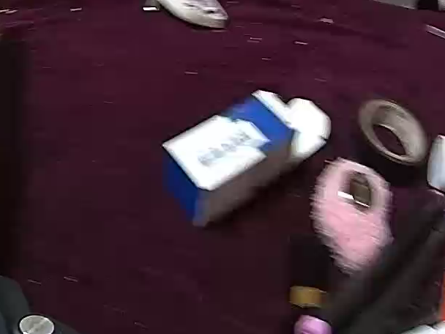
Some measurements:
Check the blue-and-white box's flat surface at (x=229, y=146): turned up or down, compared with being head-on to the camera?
up
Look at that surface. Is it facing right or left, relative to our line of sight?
right
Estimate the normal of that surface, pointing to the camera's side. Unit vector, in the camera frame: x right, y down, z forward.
[0.11, -0.63, -0.77]
